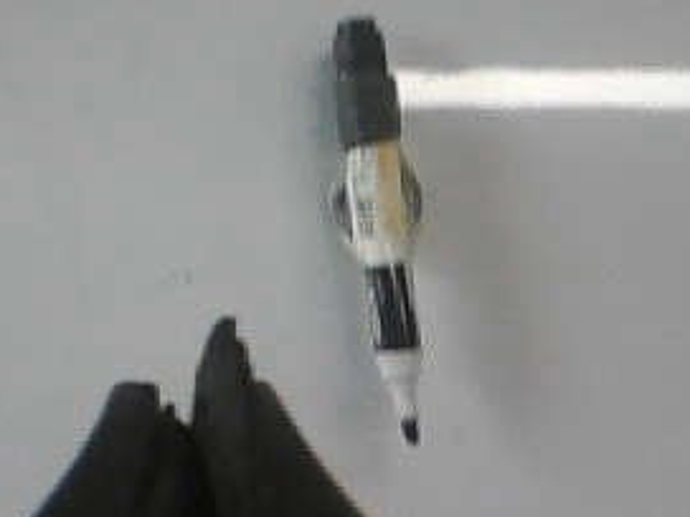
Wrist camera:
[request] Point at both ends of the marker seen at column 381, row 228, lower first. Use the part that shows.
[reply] column 409, row 442 and column 353, row 18
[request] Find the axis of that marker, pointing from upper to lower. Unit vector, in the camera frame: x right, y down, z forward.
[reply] x=0.13, y=0.99, z=0.09
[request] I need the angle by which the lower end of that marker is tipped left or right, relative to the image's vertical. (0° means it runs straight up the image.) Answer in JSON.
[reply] {"direction": "right", "degrees": 7}
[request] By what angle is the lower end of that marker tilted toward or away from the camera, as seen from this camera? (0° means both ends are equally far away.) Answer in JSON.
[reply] {"direction": "away", "degrees": 4}
